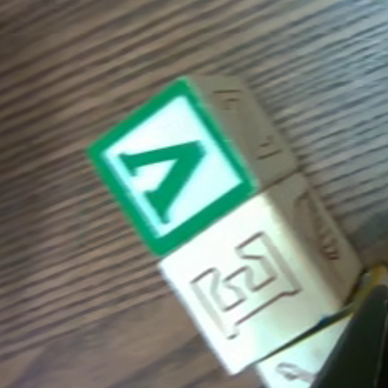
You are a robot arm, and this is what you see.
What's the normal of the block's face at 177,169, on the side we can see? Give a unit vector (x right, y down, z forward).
(-0.44, 0.18, -0.88)
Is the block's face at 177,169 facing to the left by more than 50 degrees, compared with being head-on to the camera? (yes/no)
No
